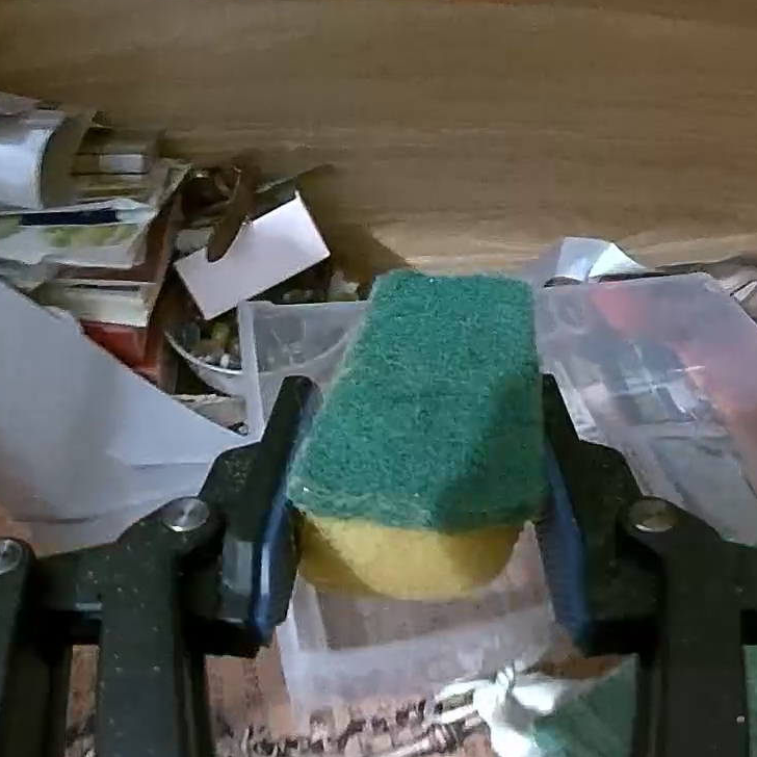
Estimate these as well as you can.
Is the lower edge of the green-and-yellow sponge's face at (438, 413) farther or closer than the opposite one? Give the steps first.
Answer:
Normal (right, down, forward): x=-0.02, y=-0.75, z=-0.66
Result: closer
